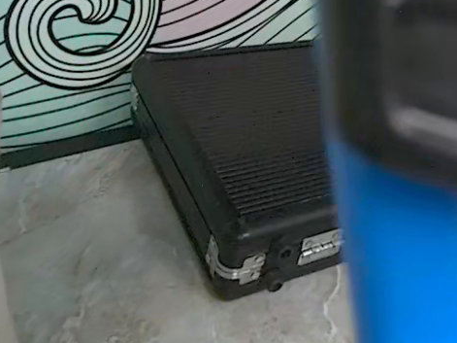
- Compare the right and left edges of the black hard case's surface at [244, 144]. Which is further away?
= Right
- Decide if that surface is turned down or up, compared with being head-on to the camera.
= Up
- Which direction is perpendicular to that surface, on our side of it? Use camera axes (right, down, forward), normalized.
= [0.10, -0.74, -0.66]
